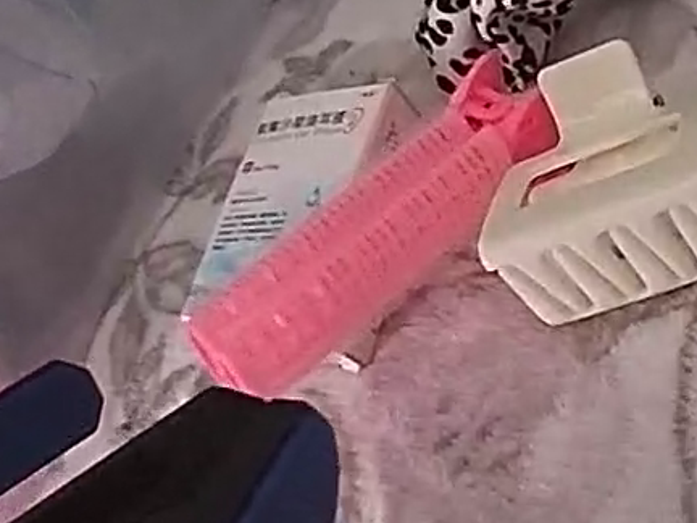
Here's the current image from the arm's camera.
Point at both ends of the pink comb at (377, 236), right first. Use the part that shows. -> (540, 91) and (218, 383)
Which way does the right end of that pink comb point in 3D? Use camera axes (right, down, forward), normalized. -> x=0.71, y=-0.64, z=0.29
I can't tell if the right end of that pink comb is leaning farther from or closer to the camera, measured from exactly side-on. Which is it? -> farther
